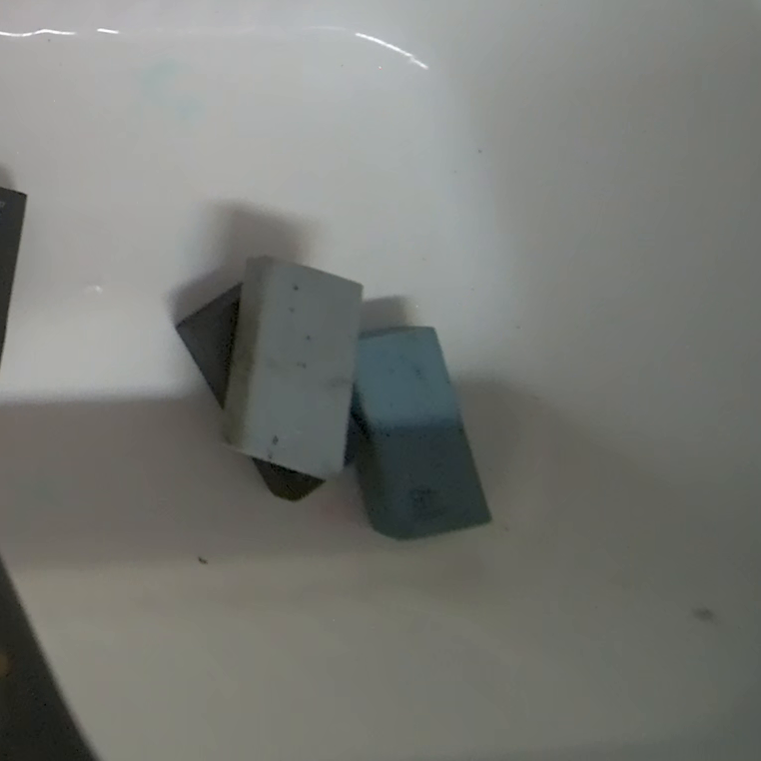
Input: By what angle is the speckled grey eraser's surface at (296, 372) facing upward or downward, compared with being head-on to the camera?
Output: Down by 3°
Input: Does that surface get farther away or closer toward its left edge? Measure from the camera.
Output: Closer
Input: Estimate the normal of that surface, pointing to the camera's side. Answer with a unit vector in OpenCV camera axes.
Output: [0.64, 0.04, -0.76]
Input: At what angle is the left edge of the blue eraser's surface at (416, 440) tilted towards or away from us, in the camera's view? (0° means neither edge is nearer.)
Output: Towards by 40°
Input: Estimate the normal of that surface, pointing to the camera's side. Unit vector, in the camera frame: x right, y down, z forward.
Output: [0.63, 0.06, -0.78]
